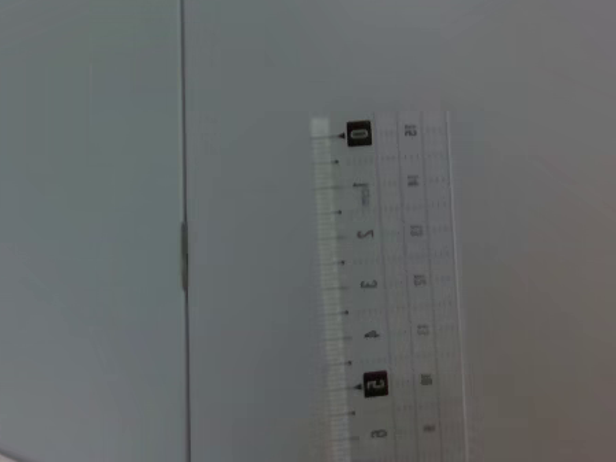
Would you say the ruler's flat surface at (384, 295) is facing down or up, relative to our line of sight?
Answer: down
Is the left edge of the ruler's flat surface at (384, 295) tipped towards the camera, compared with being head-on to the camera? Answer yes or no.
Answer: no
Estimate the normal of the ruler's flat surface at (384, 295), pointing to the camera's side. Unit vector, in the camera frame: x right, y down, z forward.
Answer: [-0.59, 0.09, -0.80]
